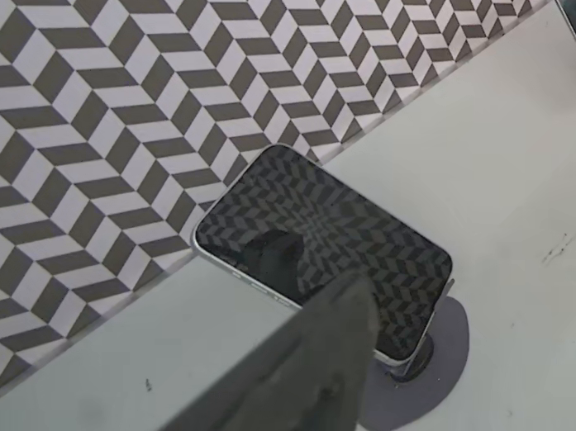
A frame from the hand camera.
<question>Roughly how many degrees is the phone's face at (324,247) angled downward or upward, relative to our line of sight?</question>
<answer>Upward by 15°</answer>
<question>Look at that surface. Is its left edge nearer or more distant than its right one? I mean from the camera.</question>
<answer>Nearer</answer>
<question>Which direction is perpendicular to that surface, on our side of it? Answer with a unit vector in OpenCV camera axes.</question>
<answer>(0.25, -0.28, -0.93)</answer>
